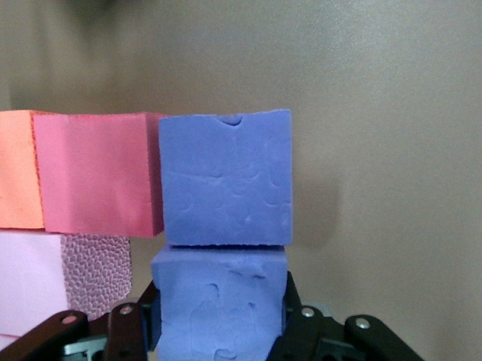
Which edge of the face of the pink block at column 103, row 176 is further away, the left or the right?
the left edge
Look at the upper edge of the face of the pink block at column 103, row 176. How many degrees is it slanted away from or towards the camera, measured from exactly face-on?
7° towards the camera
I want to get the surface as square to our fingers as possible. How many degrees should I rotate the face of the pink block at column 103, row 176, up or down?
turn it 2° up
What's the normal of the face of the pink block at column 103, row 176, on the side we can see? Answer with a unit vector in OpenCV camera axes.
x=-0.18, y=0.11, z=-0.98
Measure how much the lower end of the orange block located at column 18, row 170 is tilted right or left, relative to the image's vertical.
3° right
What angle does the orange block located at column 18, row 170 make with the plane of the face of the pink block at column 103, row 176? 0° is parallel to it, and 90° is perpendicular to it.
1°
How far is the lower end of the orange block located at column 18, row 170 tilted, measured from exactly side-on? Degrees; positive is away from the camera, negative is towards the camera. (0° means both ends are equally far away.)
7
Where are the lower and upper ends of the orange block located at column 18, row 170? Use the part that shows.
column 21, row 230 and column 14, row 109
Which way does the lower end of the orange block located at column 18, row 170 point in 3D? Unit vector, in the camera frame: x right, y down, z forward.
x=-0.06, y=0.99, z=0.14
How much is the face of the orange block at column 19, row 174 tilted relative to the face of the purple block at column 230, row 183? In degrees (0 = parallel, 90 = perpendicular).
1°
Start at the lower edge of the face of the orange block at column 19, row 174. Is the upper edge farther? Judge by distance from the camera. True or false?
false
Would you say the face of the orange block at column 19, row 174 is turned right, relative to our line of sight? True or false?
false
